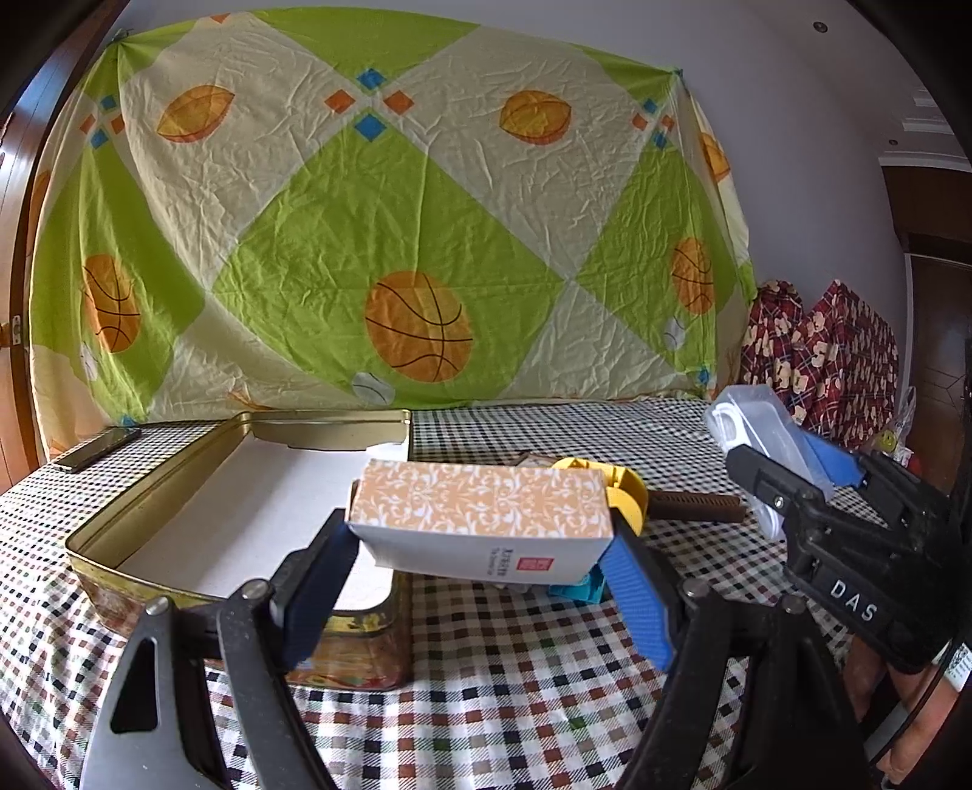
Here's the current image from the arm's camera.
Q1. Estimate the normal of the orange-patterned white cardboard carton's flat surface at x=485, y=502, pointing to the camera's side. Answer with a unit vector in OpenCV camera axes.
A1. (0.04, -0.74, -0.67)

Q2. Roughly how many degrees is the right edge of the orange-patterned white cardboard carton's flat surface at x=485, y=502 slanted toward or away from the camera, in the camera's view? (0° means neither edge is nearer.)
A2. 3 deg away

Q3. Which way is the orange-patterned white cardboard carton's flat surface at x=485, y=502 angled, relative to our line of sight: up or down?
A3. Up

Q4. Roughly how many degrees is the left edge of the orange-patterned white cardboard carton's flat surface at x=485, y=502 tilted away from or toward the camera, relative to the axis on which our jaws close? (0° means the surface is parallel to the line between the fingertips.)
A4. 0 deg

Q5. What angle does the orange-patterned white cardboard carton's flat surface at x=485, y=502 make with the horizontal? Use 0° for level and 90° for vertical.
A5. 30 deg

